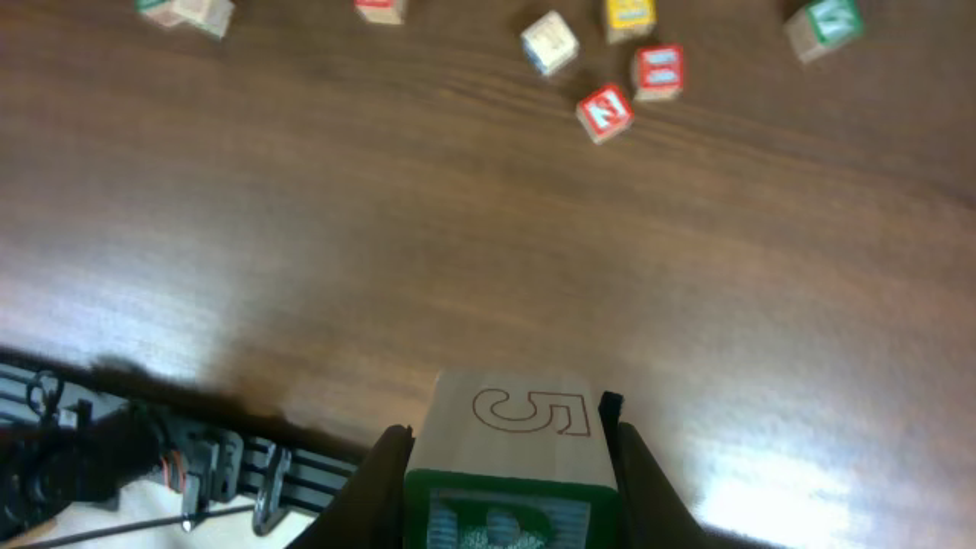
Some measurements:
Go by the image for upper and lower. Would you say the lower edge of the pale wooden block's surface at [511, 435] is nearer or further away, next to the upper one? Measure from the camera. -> Nearer.
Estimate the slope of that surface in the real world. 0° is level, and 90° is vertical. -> 73 degrees.
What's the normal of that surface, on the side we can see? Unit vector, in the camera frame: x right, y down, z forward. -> [0.04, -0.93, -0.36]
